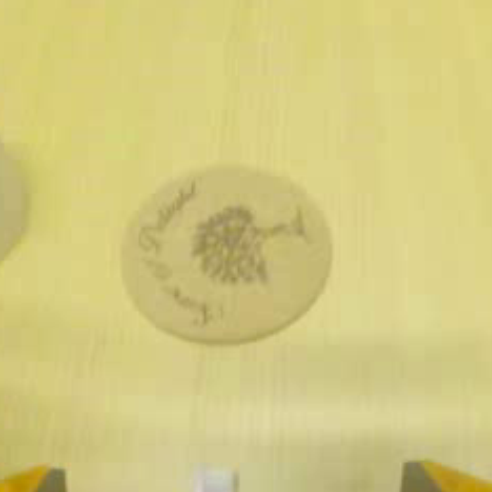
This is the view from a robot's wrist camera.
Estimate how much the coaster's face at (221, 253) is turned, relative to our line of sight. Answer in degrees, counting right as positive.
-4
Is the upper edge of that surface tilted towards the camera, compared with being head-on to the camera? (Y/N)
N
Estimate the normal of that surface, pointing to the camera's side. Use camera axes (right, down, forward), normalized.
(-0.04, -0.50, -0.87)
